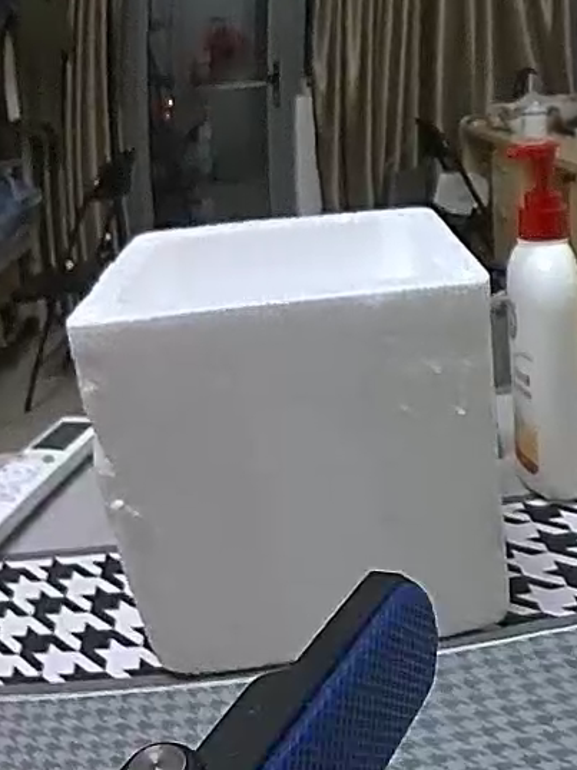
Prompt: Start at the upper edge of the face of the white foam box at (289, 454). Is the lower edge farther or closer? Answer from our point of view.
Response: Farther.

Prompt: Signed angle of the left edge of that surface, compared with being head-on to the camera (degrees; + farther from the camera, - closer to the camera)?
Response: 0

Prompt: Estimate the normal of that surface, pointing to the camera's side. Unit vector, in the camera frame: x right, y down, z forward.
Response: x=0.00, y=0.34, z=-0.94

